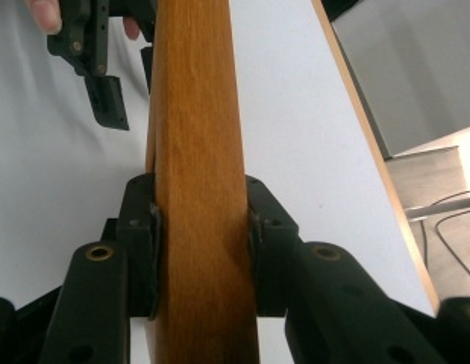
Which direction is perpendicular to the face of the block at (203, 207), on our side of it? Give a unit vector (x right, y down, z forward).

(0.34, -0.25, -0.91)

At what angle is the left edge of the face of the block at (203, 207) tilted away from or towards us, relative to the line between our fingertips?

8° towards.

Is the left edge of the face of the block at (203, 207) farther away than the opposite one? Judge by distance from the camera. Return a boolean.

False

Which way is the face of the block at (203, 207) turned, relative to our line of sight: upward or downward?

Up.

